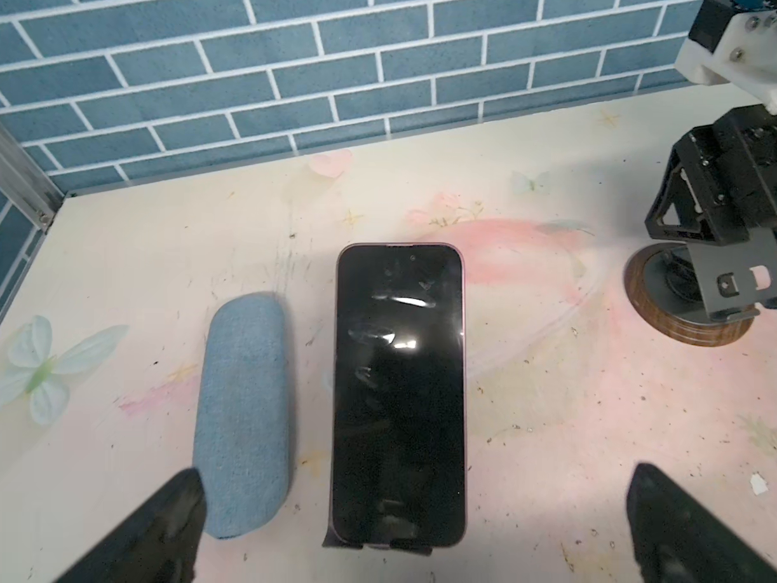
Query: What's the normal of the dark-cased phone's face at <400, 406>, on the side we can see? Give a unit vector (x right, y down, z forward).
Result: x=-0.13, y=-0.02, z=-0.99
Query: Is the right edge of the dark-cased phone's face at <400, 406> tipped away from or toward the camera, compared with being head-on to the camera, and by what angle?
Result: Toward the camera by 6 degrees.
